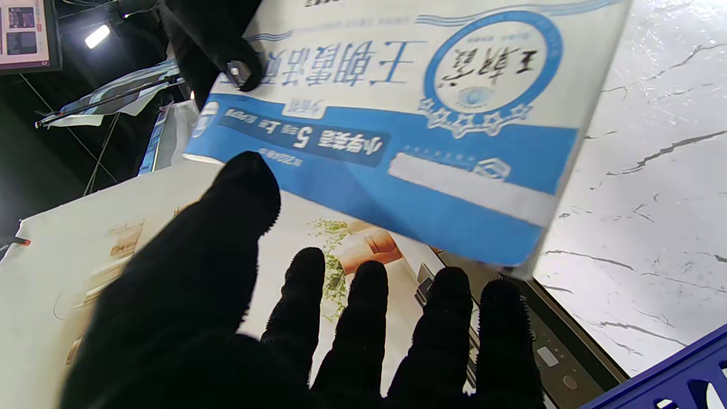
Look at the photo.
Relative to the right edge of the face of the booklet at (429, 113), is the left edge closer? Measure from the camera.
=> no
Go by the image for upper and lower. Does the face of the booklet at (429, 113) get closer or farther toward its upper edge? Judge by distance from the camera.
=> farther
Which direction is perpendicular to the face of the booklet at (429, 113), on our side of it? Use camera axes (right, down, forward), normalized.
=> [-0.48, -0.27, -0.84]
